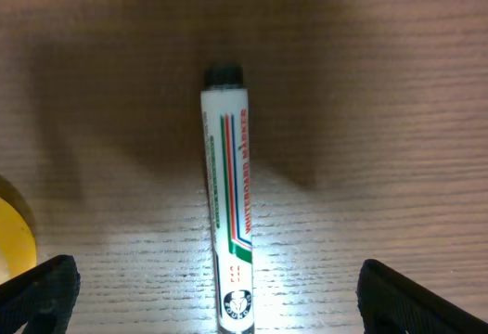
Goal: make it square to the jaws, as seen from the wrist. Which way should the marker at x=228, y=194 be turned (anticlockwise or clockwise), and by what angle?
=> Turn it clockwise by 4 degrees.
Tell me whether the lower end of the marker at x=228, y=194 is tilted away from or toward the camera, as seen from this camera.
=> Away.
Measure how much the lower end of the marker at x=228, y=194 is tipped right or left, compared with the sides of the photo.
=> Right by 3 degrees.
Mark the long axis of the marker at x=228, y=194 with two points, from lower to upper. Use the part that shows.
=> x=235, y=333 and x=222, y=65
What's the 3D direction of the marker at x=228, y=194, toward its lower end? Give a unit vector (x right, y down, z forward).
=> [0.04, 0.97, 0.23]
